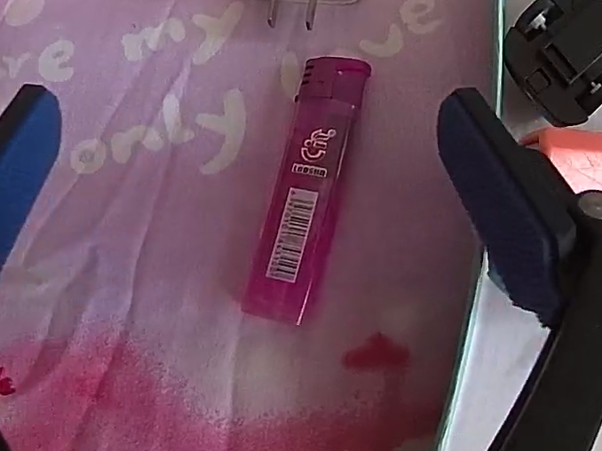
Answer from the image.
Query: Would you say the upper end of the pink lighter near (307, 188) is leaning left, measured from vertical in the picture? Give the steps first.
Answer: Ends: upper (337, 55); lower (271, 319)
Result: No.
